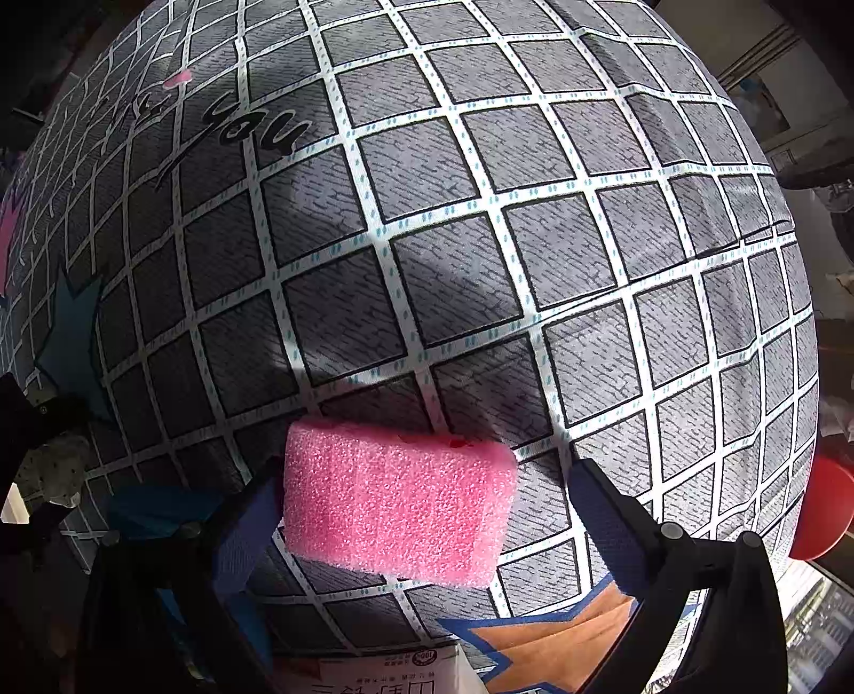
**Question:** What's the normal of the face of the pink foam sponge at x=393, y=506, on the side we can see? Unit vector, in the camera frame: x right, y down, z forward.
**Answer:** (-0.06, -0.03, -1.00)

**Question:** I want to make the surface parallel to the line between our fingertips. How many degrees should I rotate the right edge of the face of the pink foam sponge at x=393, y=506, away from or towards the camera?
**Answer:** turn it away from the camera by 3 deg

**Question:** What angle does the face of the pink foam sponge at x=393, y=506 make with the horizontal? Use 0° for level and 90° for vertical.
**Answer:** 5 deg

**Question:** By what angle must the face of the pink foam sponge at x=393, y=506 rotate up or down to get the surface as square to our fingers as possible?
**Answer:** turn it down by 13 deg

